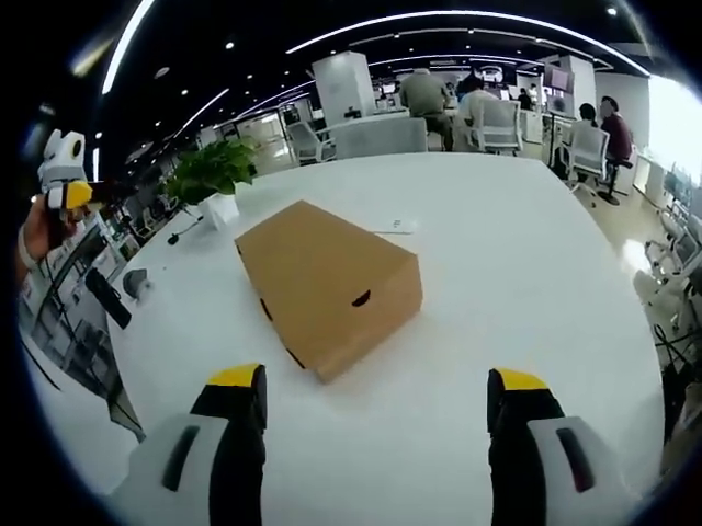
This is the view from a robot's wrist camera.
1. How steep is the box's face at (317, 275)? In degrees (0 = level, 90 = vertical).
4°
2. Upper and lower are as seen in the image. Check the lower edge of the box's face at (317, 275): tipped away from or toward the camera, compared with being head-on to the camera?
Toward
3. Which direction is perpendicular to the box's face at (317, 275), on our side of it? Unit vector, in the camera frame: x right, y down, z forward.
(-0.22, -0.72, -0.65)
